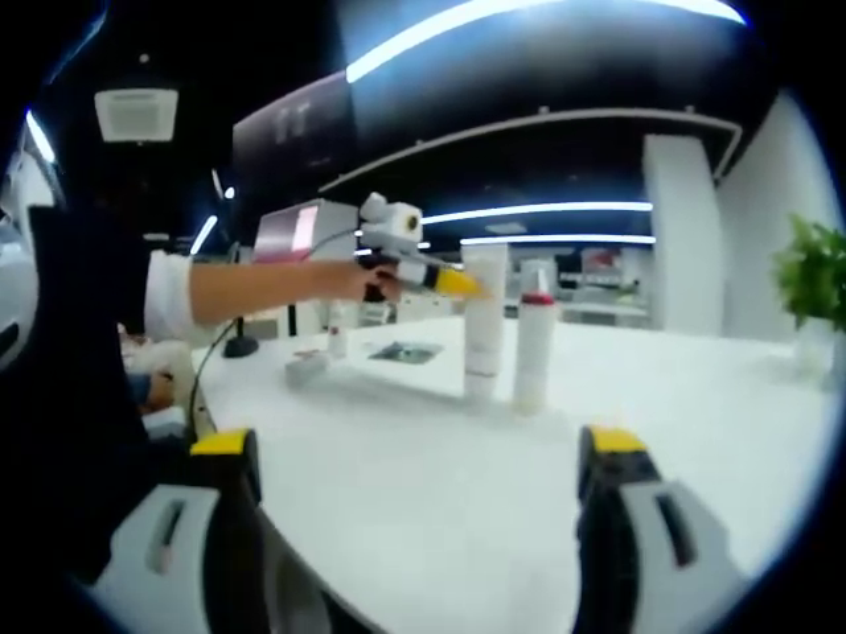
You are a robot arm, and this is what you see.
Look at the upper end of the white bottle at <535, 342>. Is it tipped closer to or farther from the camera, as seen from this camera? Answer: closer
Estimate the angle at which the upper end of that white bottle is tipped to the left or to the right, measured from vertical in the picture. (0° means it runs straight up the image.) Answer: right by 5 degrees
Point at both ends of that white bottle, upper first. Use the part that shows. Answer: <538, 269> and <527, 414>
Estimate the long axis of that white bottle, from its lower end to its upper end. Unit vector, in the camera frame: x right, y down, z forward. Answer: (0.02, -1.00, -0.09)
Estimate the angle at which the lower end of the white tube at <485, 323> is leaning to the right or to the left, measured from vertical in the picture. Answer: left by 5 degrees
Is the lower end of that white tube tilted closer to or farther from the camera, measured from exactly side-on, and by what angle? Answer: farther by 6 degrees
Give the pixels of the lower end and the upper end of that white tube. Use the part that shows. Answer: <476, 403> and <491, 244>
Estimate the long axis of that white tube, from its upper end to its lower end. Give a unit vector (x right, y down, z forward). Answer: (-0.07, 0.99, 0.09)
